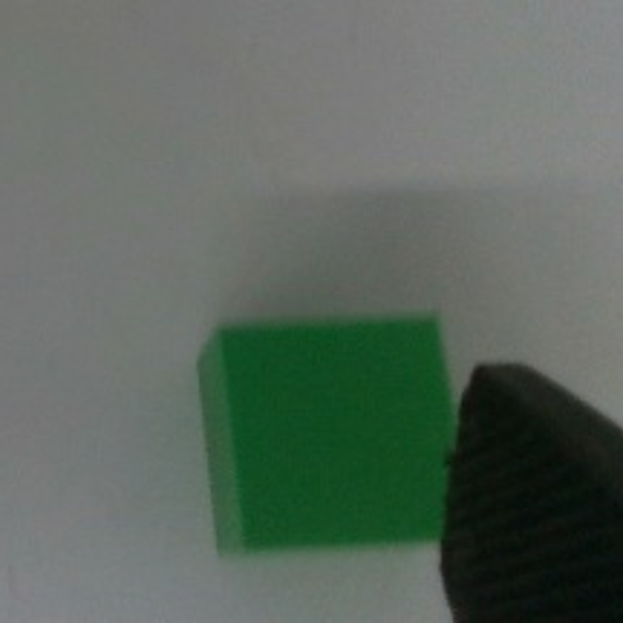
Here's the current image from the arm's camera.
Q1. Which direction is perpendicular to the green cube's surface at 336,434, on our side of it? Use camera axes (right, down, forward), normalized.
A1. x=0.13, y=-0.24, z=-0.96

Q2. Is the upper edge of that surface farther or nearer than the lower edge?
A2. Farther

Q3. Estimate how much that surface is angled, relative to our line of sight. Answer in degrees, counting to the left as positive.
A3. -9

